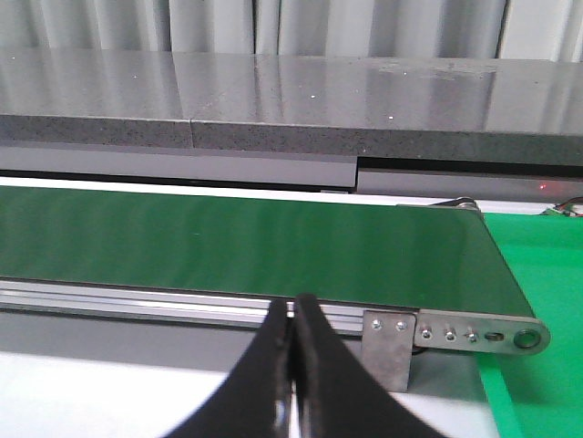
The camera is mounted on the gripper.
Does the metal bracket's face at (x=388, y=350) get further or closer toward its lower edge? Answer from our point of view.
further
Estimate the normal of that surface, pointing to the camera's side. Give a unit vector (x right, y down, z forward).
(-0.12, 0.45, -0.88)
